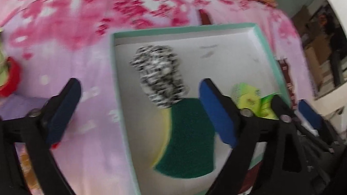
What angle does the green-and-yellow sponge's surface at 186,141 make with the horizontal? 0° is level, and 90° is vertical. 2 degrees
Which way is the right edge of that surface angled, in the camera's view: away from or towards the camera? away from the camera
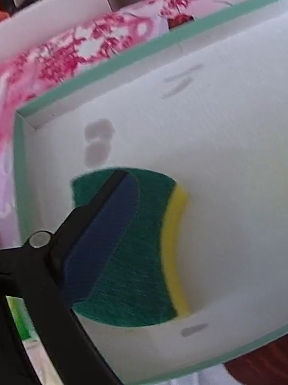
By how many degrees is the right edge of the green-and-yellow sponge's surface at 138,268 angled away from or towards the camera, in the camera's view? towards the camera by 24 degrees
